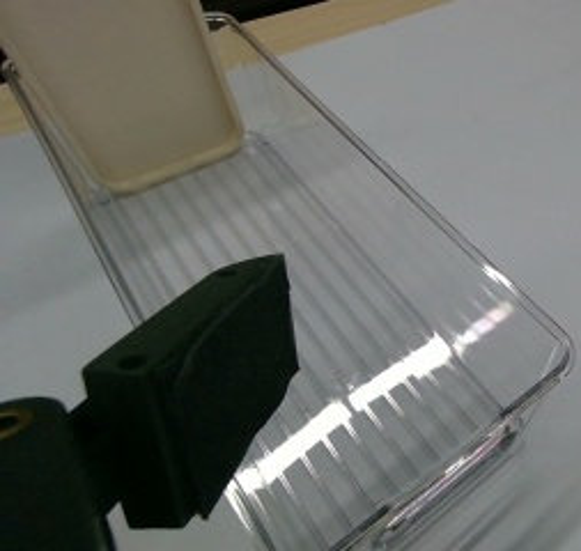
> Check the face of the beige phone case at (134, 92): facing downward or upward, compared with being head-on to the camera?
Downward.
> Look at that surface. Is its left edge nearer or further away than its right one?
Nearer.
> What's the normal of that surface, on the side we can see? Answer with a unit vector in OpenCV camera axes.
[0.44, 0.56, -0.70]
